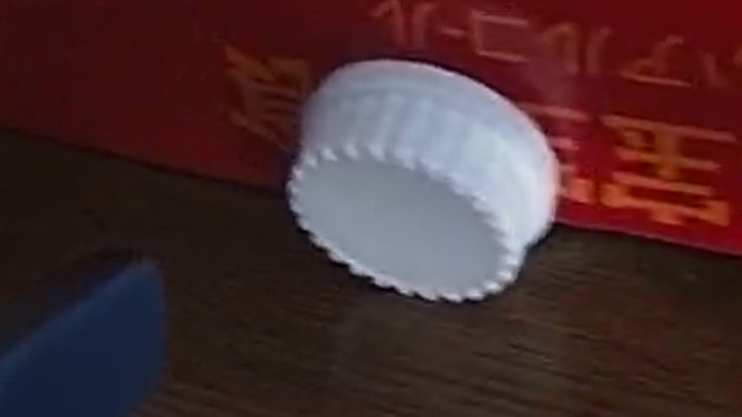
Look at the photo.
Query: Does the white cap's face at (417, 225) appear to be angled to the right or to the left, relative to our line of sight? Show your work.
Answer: Normal (right, down, forward): [-0.35, 0.70, -0.62]
Result: Left
